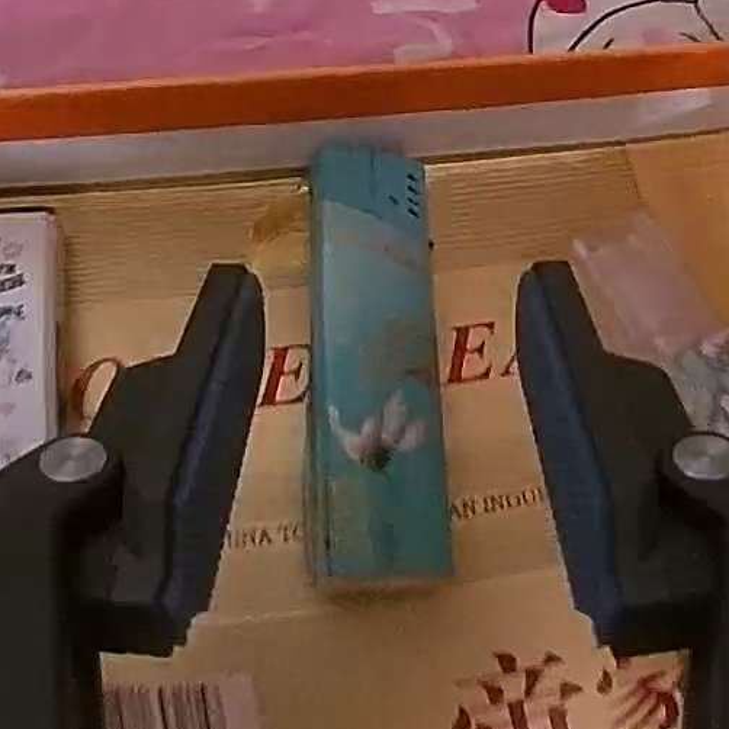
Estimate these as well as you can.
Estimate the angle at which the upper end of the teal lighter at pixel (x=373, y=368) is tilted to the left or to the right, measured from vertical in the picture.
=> 0 deg
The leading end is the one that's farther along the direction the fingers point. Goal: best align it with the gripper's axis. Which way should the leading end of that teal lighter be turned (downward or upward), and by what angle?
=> turn it down by 37 deg
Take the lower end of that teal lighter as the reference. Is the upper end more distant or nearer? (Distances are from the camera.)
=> more distant
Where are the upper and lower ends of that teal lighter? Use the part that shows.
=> (x=372, y=144) and (x=375, y=589)
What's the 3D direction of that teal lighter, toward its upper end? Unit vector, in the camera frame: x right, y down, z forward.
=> (0.00, -0.95, 0.31)
